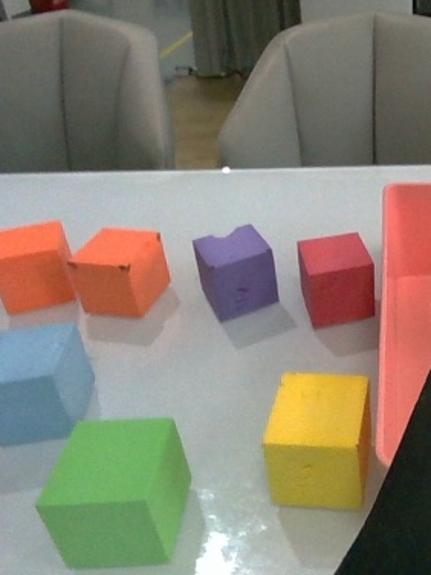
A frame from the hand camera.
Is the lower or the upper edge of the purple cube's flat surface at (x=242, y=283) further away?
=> lower
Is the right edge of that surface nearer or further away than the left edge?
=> further away
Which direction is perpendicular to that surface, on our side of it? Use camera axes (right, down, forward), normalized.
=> (0.29, 0.53, -0.80)
